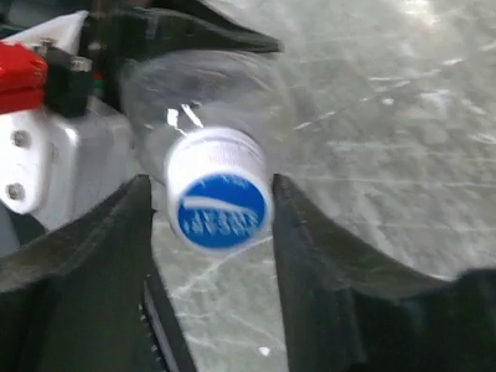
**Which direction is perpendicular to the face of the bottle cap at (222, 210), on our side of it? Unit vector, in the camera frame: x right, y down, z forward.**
[0.05, 0.46, -0.88]

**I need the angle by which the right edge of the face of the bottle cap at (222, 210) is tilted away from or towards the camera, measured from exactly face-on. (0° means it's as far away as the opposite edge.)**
0 deg

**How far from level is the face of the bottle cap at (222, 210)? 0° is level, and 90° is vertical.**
28 deg

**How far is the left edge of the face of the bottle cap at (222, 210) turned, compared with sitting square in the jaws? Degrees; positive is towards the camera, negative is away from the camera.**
1

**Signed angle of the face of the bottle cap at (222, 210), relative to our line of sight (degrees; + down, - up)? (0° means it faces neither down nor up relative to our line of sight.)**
30

